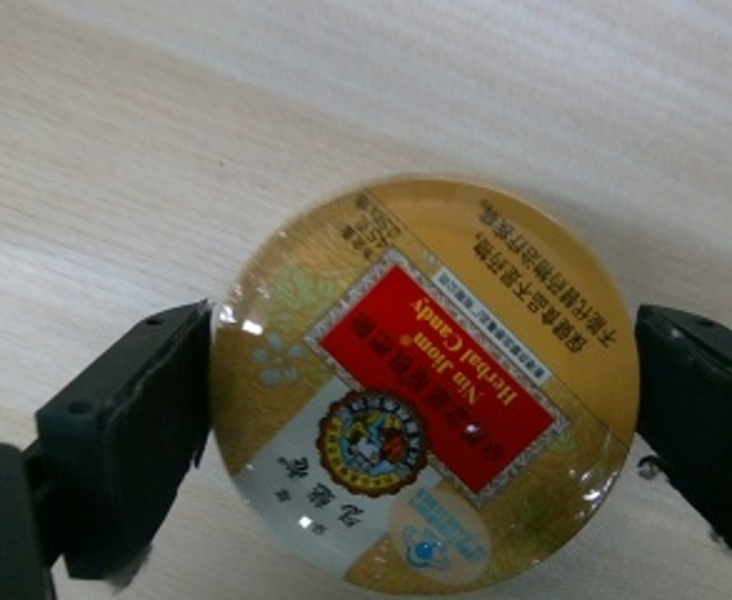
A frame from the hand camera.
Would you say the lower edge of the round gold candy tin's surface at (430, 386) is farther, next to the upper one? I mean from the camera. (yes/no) Yes
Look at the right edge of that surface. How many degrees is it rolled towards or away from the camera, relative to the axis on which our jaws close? 1 degree towards the camera
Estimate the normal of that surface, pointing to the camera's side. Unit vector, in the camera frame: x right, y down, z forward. x=-0.03, y=0.11, z=-0.99
